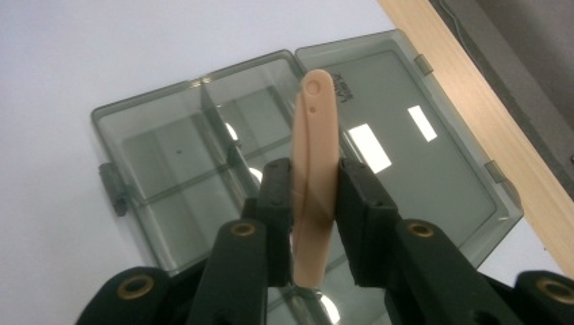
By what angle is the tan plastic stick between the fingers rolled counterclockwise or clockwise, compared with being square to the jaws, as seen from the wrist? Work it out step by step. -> Ends: upper (319,70); lower (310,287)
Axis, lower to upper (right, down, forward): x=0.01, y=-0.95, z=-0.31
Fingers: x=-0.01, y=-0.31, z=0.95
Result: 0°
